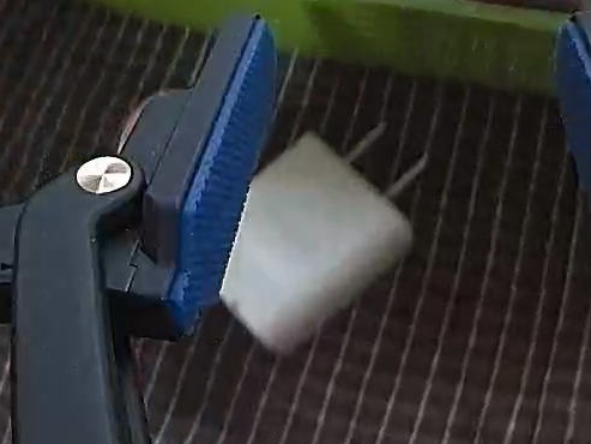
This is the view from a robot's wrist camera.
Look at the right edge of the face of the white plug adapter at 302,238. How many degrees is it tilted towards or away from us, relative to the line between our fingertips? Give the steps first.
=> Normal (right, down, forward): [-0.19, -0.31, -0.93]
Line between the fingertips: [0.99, 0.04, -0.14]
Result: 4 degrees towards
